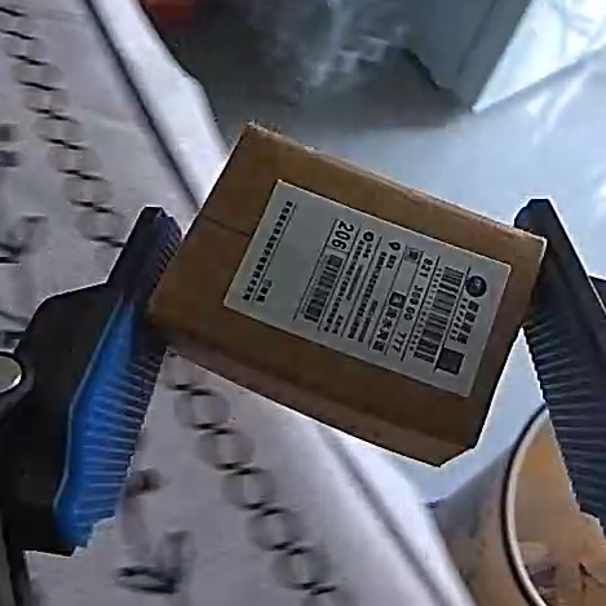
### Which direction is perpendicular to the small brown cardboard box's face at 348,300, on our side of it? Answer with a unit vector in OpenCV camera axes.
(0.00, -0.26, -0.97)

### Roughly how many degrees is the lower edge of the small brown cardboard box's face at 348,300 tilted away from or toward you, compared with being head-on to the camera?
15° toward

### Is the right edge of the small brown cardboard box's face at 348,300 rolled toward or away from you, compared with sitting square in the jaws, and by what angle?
2° away

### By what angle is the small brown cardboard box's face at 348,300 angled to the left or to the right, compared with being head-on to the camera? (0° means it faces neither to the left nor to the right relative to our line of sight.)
3° right

